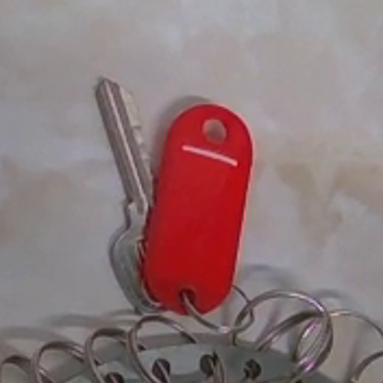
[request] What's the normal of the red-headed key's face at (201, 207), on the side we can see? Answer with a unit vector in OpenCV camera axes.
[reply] (0.42, -0.22, -0.88)
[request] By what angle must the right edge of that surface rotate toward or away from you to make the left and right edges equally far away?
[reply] Turn it toward me by 26°
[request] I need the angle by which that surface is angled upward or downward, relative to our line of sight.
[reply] Upward by 13°
